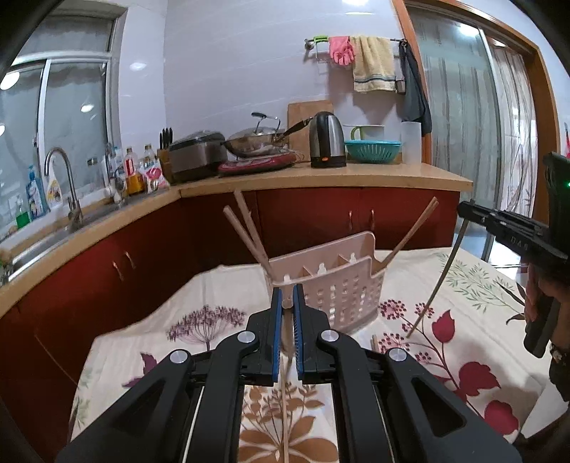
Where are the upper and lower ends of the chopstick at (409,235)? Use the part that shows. (437,199) and (379,269)
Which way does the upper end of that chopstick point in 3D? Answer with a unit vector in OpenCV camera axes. x=0.48, y=-0.75, z=-0.45
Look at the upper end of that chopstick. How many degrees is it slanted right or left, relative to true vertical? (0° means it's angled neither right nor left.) 33 degrees right
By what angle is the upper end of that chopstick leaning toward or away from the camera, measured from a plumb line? 14 degrees away
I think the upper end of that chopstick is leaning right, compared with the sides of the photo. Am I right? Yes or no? yes
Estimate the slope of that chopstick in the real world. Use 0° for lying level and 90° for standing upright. 55 degrees
